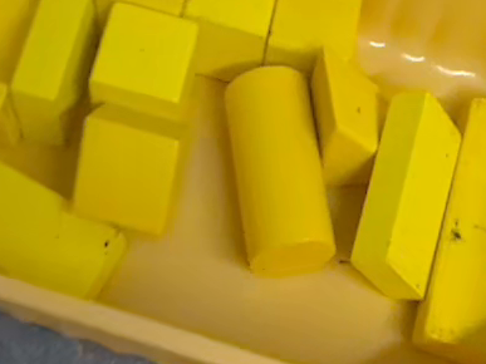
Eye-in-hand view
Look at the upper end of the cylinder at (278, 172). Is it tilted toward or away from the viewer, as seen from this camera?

Away.

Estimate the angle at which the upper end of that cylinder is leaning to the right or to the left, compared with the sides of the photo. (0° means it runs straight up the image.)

9° left.

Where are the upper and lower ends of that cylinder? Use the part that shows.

(261, 66) and (295, 274)

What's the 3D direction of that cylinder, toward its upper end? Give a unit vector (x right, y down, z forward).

x=-0.15, y=-0.93, z=0.34

